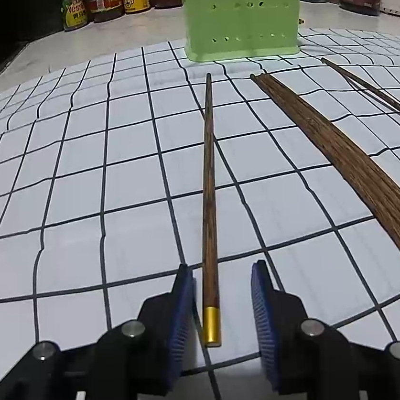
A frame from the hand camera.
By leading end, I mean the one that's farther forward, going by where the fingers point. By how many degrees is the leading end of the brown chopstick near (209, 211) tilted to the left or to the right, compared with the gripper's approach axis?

to the left by 2 deg

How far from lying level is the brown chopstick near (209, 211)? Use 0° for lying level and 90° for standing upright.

1 deg

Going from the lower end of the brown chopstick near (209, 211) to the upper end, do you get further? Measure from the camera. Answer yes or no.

yes

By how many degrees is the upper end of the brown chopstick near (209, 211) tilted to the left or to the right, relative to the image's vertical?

to the left by 1 deg

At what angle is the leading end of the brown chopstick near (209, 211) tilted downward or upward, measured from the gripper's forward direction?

upward by 31 deg

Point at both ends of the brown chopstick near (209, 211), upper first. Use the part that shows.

(208, 74) and (211, 347)

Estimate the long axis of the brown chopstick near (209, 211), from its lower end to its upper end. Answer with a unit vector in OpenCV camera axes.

x=0.01, y=-0.72, z=0.69

